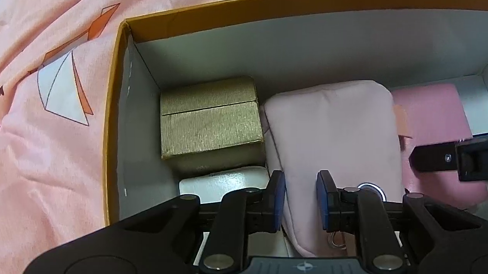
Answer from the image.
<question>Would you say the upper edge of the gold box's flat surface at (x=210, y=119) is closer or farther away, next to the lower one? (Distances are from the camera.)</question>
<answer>Farther away.</answer>
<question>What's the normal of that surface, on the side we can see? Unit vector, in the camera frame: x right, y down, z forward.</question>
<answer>[-0.04, -0.33, -0.94]</answer>
